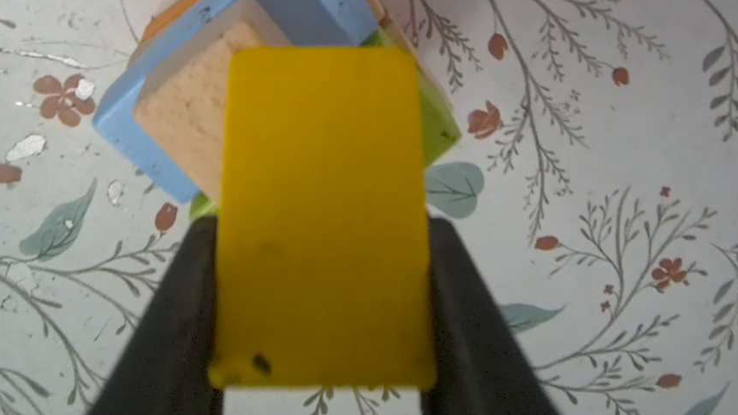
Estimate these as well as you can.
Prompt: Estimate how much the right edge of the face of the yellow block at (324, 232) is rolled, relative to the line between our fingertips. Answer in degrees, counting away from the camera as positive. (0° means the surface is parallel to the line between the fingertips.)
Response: 2

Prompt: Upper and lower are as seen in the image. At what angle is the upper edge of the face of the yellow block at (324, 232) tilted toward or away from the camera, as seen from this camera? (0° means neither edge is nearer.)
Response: Toward by 2 deg.

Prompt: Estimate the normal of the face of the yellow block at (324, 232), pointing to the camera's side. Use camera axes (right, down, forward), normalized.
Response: x=0.11, y=0.00, z=-0.99

